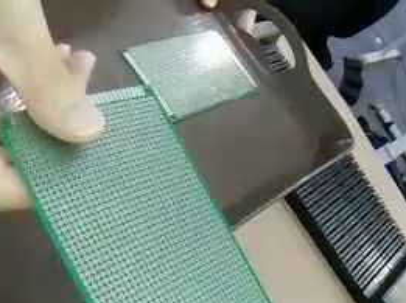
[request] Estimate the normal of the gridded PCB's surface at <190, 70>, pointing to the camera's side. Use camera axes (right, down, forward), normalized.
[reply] (0.49, -0.58, -0.66)
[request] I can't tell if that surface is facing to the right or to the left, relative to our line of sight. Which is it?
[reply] Right
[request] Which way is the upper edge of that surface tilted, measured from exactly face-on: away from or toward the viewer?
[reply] Away
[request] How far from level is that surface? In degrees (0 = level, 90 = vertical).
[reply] 6 degrees
